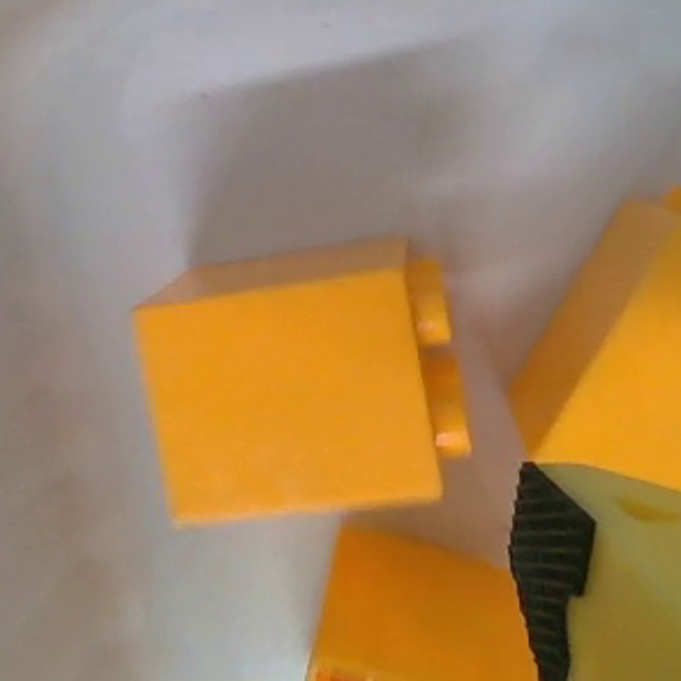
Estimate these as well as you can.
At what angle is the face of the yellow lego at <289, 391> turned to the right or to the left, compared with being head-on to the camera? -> to the left by 5°
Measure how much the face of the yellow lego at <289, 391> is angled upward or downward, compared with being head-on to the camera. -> downward by 12°
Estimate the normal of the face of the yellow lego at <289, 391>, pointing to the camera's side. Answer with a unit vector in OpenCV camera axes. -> x=-0.03, y=0.15, z=-0.99
